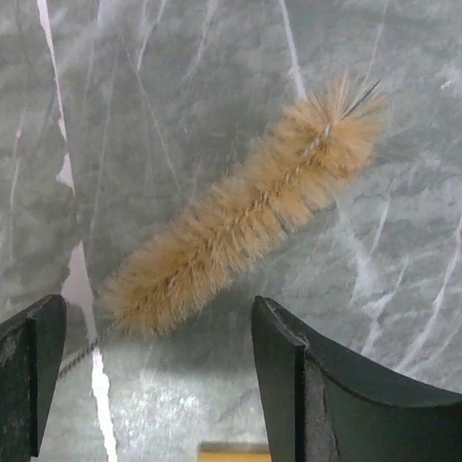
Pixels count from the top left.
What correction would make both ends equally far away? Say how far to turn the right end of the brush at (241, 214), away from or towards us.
Turn it away from us by 2 degrees
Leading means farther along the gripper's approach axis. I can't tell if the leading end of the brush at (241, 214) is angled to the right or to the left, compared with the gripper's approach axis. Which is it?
Right
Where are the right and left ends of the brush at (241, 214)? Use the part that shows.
(384, 90) and (113, 326)
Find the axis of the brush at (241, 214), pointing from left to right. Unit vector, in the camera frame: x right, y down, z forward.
(0.75, -0.66, -0.06)
